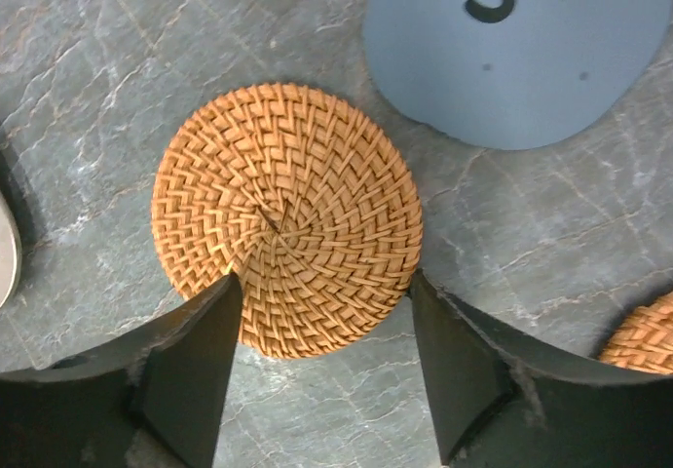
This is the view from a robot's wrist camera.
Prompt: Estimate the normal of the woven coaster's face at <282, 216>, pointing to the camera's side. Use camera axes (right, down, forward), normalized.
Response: [-0.12, 0.13, -0.98]

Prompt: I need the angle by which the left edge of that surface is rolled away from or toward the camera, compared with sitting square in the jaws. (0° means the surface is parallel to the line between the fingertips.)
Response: away by 8 degrees

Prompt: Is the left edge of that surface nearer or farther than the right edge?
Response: farther

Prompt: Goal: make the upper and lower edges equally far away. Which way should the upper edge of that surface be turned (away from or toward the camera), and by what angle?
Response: turn it away from the camera by 5 degrees

